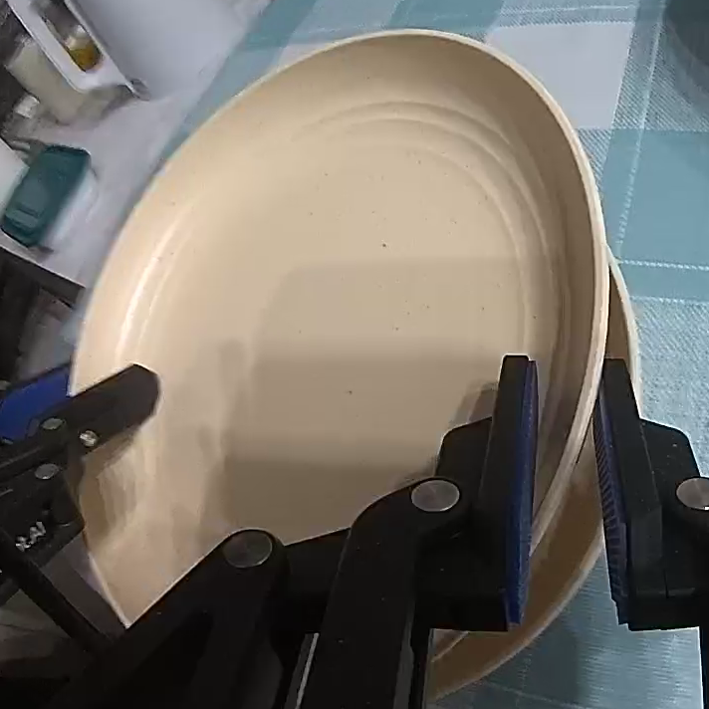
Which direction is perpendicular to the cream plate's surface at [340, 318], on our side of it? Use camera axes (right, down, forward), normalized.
(-0.58, -0.26, -0.77)

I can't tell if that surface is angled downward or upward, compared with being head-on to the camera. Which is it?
Up.

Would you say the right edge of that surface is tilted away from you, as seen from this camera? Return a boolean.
False

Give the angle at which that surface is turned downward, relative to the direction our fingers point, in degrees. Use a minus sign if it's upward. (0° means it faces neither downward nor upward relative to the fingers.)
-42

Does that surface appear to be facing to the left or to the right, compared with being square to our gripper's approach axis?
Left.

